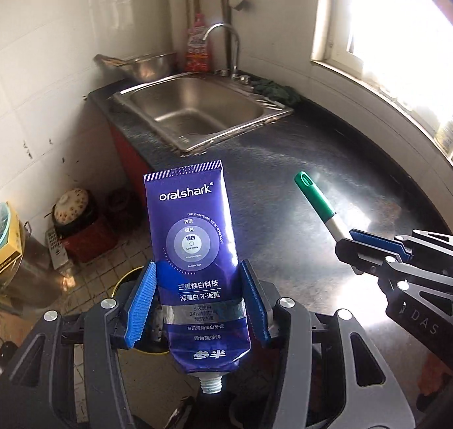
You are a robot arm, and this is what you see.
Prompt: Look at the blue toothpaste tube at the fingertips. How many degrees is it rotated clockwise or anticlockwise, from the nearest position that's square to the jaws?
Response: 9 deg anticlockwise

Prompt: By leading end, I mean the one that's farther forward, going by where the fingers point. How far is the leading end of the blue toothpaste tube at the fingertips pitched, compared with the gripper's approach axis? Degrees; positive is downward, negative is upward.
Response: -58

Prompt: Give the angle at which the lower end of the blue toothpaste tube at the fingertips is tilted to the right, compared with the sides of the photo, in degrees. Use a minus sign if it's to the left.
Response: 8

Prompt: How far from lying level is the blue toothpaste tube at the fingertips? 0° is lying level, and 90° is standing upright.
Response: 18 deg

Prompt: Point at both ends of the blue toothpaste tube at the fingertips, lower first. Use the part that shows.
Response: (214, 393) and (182, 164)

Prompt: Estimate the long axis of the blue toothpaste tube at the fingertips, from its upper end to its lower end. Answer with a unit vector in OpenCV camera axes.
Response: x=0.18, y=0.95, z=-0.26

